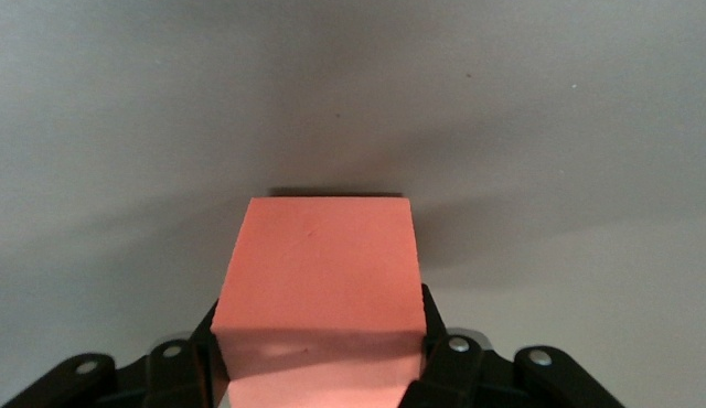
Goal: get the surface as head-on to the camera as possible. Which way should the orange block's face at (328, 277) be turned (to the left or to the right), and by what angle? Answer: Turn it 5 degrees right
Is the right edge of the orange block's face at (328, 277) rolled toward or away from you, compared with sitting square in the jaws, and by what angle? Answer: 1 degree toward
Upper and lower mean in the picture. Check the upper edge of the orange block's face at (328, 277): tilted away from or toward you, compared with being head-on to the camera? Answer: Away
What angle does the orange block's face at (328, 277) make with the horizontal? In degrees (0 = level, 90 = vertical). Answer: 87 degrees
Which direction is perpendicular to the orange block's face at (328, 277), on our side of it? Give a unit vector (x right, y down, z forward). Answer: (-0.03, -0.73, -0.68)
